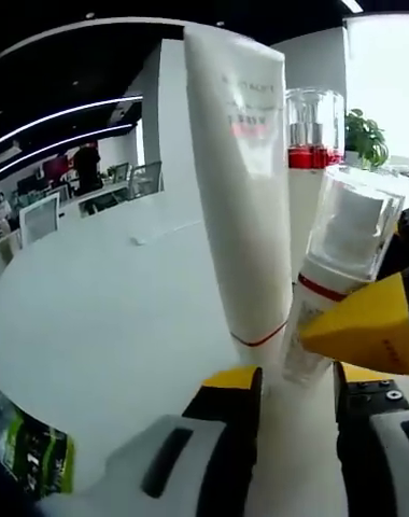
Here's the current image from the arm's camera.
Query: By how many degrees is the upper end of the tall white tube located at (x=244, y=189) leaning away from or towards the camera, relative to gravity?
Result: away from the camera by 5°
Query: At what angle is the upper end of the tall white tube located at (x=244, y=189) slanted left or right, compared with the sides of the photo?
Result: left by 5°
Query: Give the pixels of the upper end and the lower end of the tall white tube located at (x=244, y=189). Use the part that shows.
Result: (x=237, y=19) and (x=267, y=364)
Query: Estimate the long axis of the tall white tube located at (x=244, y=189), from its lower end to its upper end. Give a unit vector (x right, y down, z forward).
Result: (-0.19, -0.92, -0.33)
